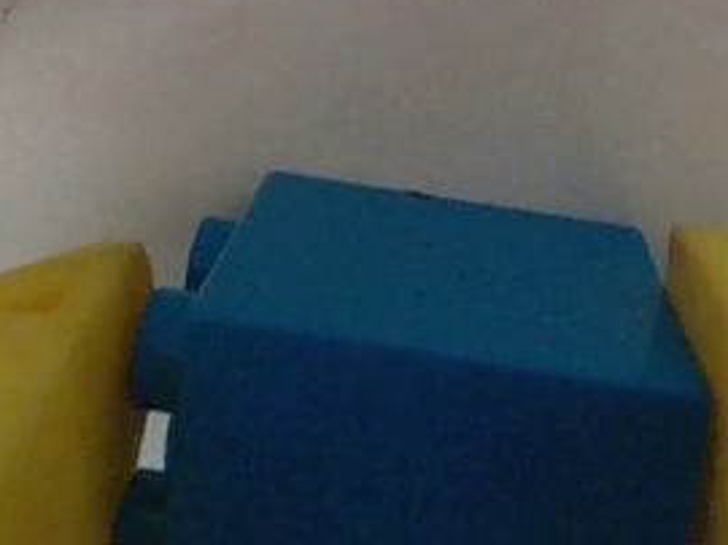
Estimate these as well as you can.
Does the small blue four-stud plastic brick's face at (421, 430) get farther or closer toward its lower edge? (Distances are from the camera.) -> farther
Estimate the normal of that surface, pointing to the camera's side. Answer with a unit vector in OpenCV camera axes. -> [-0.03, 0.35, -0.94]
